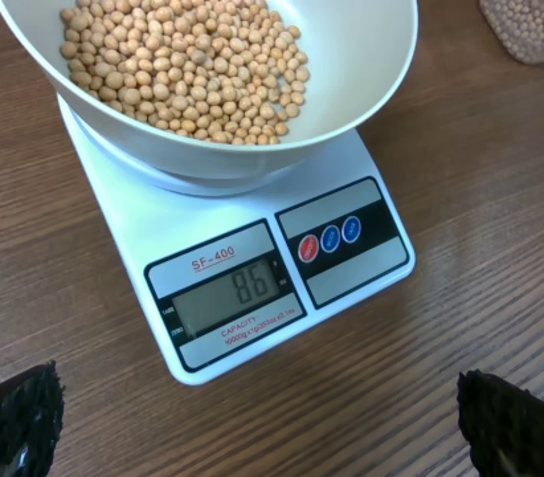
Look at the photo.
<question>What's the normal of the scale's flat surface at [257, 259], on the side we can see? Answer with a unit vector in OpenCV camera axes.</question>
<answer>[0.30, -0.18, -0.94]</answer>
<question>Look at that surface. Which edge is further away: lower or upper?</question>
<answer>The upper edge</answer>
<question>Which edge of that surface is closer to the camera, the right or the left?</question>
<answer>The left edge</answer>
